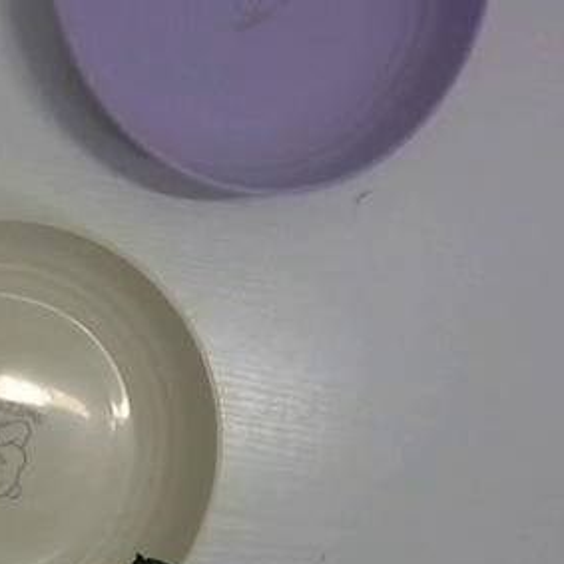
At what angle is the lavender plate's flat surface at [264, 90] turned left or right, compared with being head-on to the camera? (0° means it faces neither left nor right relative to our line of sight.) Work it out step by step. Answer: Normal (right, down, forward): x=0.54, y=-0.10, z=-0.83
Result: Right by 32°
